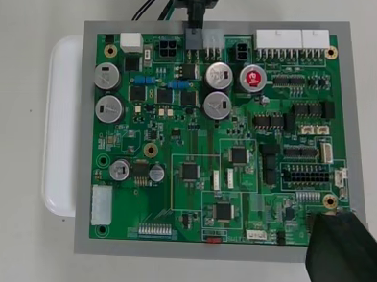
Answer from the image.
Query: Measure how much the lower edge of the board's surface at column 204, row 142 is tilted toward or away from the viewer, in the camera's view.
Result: away by 5°
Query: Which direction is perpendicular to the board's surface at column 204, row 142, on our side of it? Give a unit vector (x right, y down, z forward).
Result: x=0.04, y=0.08, z=-1.00
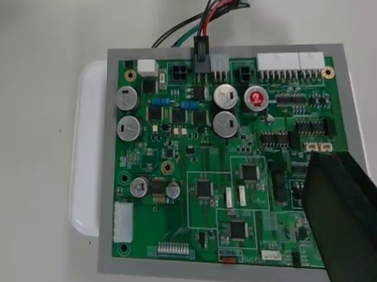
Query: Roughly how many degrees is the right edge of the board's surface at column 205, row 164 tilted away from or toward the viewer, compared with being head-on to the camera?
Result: 0°
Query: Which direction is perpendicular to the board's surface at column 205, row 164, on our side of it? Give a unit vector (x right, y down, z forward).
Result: x=-0.04, y=0.03, z=-1.00
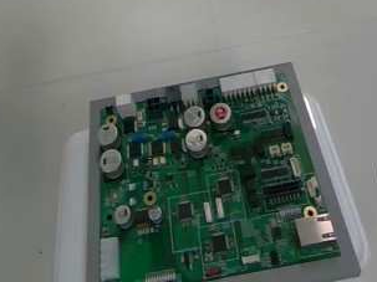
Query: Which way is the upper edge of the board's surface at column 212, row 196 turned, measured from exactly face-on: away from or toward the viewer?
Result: away
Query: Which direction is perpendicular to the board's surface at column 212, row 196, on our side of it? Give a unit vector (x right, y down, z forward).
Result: x=-0.14, y=-0.37, z=-0.92
